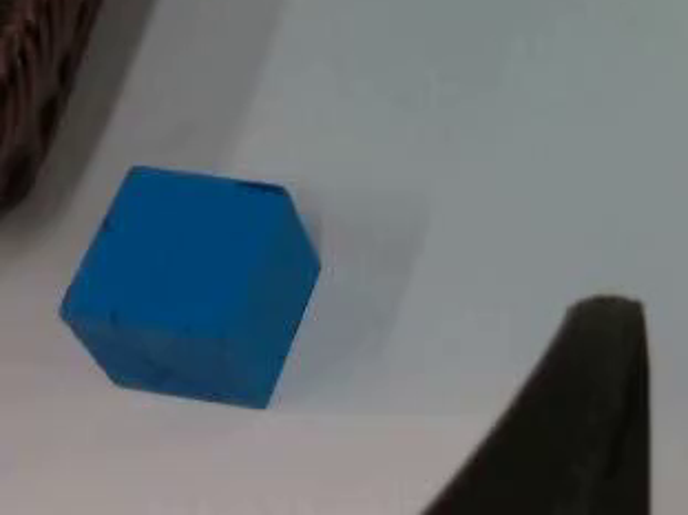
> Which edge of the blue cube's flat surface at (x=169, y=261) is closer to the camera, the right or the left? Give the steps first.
Normal (right, down, forward): (-0.23, -0.47, -0.85)
Result: Right
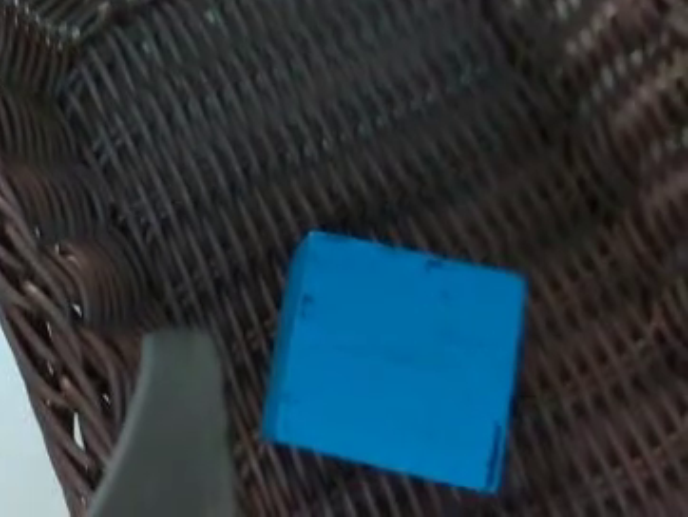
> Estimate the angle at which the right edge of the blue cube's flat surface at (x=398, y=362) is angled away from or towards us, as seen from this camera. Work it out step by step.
Normal (right, down, forward): (0.16, -0.14, -0.98)
Result: 11 degrees away
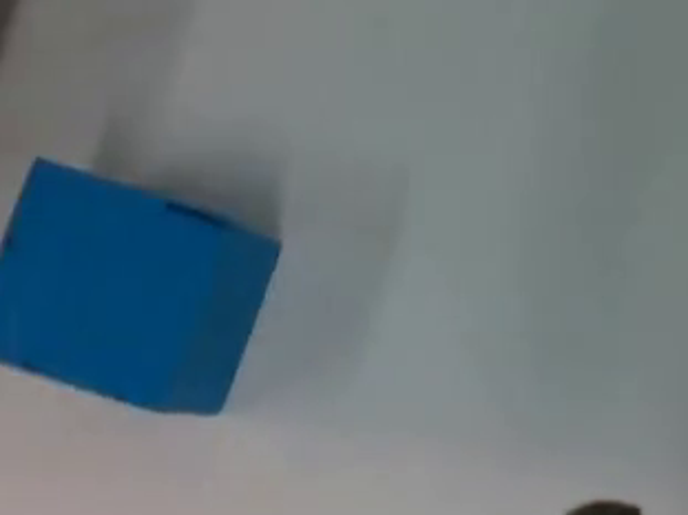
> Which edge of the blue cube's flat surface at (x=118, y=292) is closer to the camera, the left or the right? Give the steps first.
Normal (right, down, forward): (-0.22, -0.14, -0.96)
Result: Right
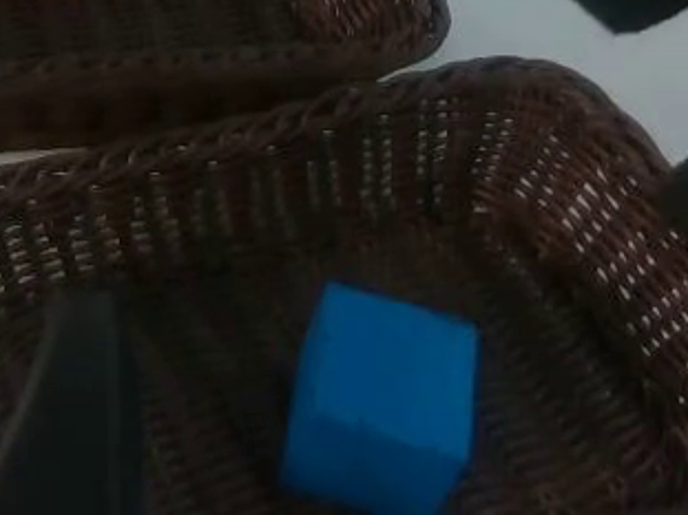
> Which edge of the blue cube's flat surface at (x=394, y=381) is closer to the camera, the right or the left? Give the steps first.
Normal (right, down, forward): (0.22, -0.57, -0.79)
Result: Left
